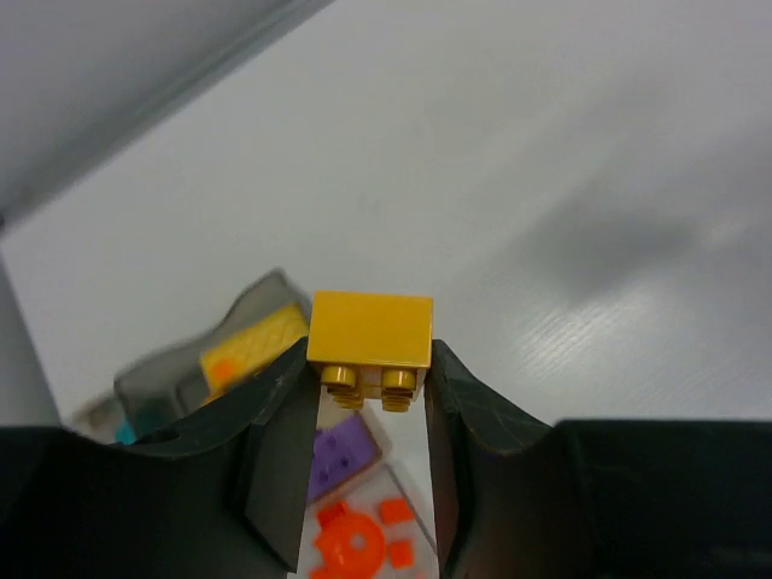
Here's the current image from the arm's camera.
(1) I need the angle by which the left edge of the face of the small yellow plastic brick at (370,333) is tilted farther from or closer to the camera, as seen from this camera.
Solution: 5° farther from the camera.
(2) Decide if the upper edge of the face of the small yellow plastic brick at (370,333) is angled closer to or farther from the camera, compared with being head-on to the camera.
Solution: Farther from the camera.
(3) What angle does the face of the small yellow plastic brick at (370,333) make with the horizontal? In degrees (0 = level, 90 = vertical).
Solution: 10°.
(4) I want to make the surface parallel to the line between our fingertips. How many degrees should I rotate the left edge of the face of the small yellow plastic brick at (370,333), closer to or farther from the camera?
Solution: Turn it 2° closer to the camera.
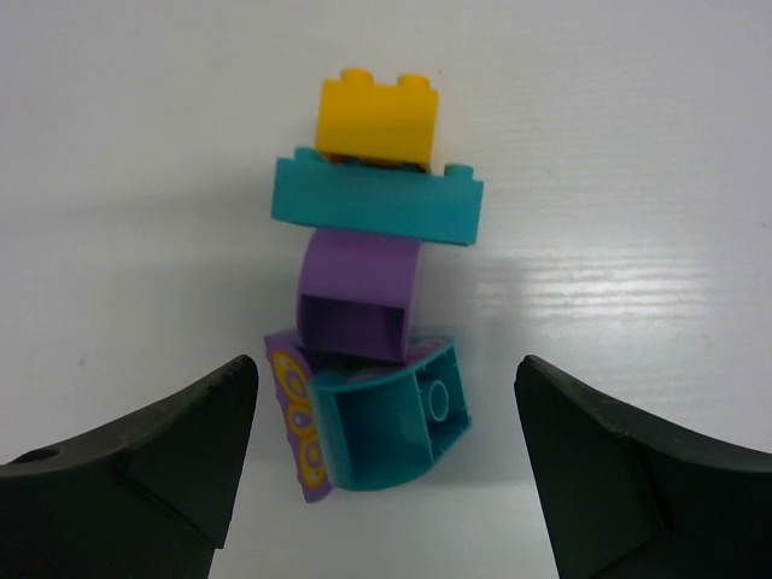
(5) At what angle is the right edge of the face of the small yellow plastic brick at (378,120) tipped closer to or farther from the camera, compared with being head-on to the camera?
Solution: 7° closer to the camera.
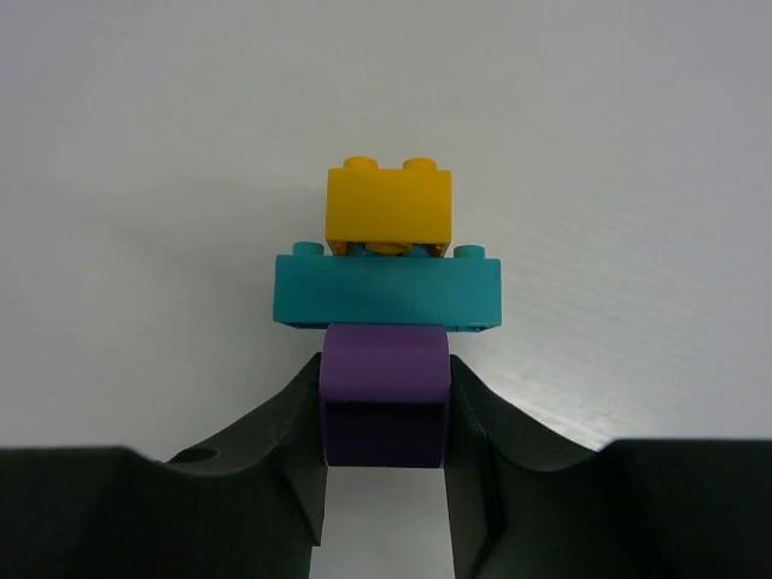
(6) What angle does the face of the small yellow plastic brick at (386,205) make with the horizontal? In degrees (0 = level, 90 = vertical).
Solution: 9°.
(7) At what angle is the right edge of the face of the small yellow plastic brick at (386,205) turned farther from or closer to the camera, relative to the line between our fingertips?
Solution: 1° farther from the camera.
